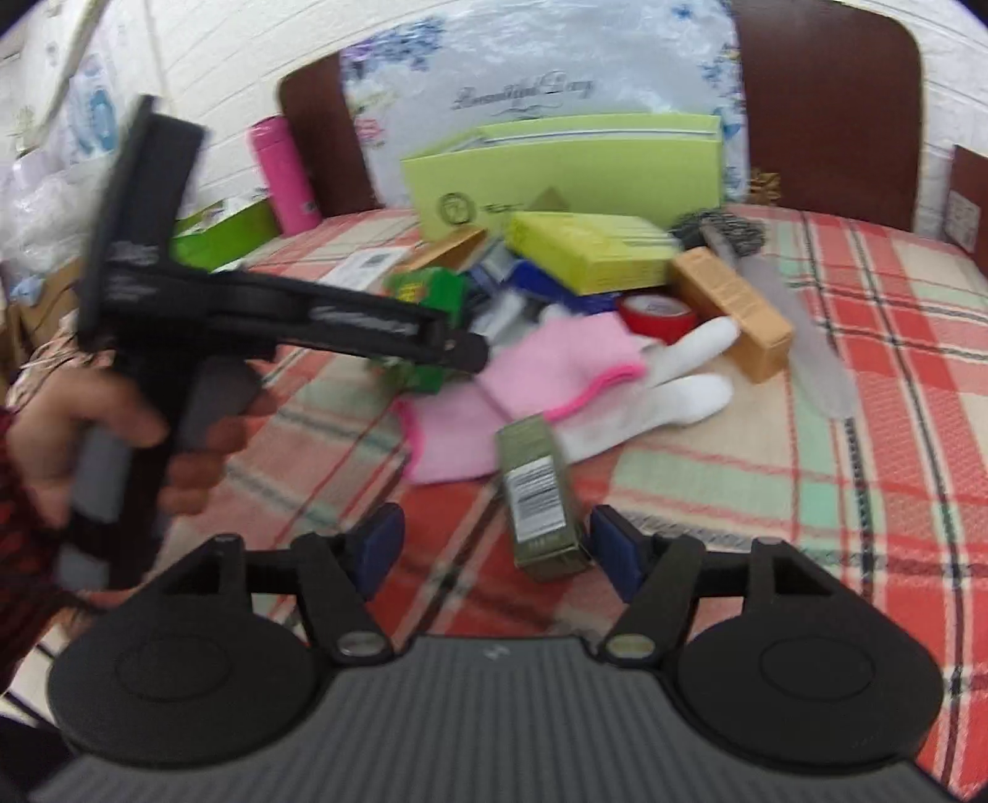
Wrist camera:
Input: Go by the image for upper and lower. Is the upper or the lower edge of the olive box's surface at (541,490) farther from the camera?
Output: upper
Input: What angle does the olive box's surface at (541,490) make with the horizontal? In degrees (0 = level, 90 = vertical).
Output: 12 degrees
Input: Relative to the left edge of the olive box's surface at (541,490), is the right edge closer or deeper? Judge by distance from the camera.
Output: closer
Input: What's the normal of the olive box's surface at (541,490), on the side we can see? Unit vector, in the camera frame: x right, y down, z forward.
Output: [-0.38, -0.66, -0.65]
